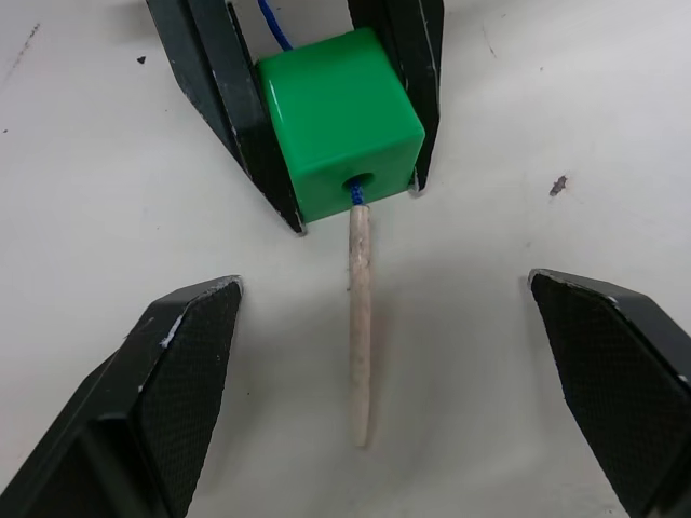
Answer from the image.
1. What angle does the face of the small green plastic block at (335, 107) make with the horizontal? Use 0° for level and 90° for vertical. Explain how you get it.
Normal (right, down, forward): x=-0.02, y=-0.26, z=-0.96
Up: x=0.04, y=-0.26, z=-0.96
Result: 3 degrees.
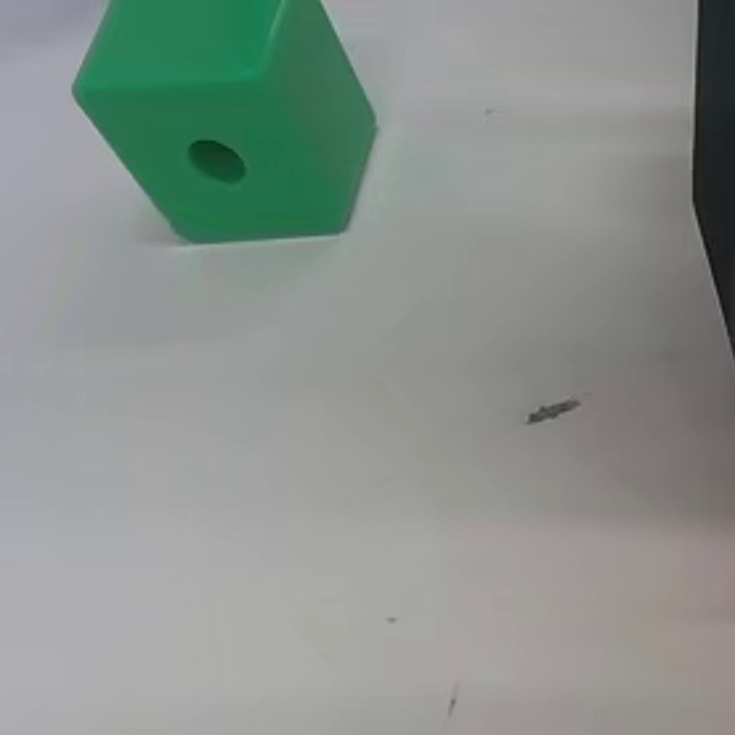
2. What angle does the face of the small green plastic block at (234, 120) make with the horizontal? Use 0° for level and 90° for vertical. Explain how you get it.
Normal (right, down, forward): x=-0.16, y=0.78, z=-0.61
Up: x=-0.37, y=-0.68, z=-0.63
Result: 85 degrees.
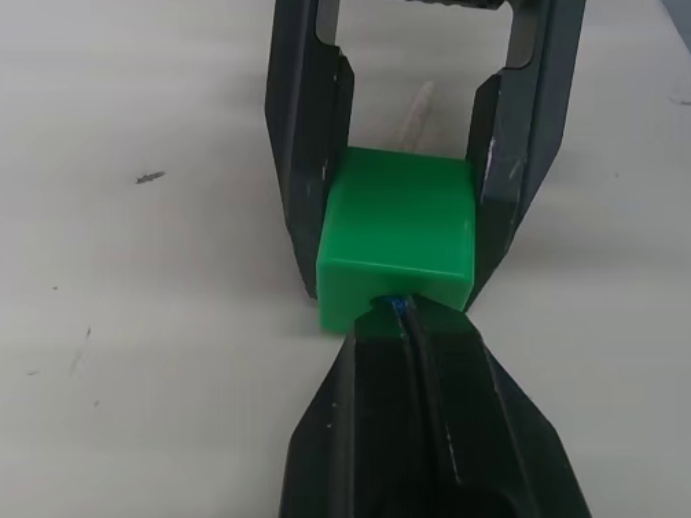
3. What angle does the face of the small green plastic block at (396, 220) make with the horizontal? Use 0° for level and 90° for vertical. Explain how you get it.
Normal (right, down, forward): x=0.00, y=-0.60, z=-0.80
Up: x=-0.01, y=-0.58, z=-0.82
Result: 2 degrees.
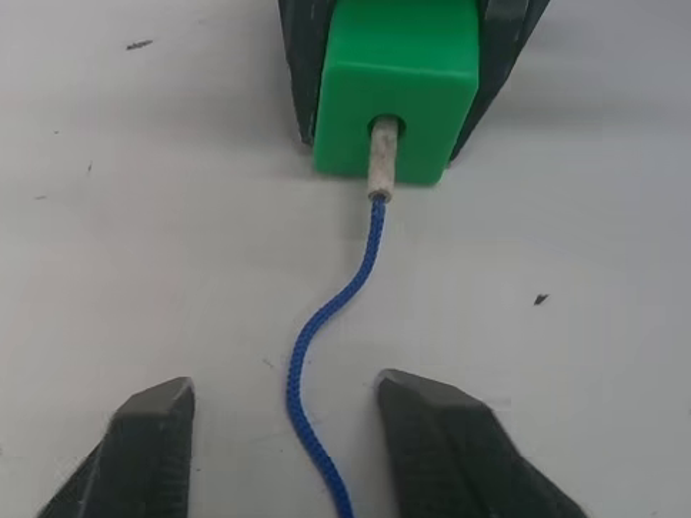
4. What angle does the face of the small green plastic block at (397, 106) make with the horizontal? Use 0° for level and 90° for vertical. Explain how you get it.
Normal (right, down, forward): x=-0.08, y=0.81, z=-0.59
Up: x=0.11, y=-0.58, z=-0.80
Result: 90 degrees.
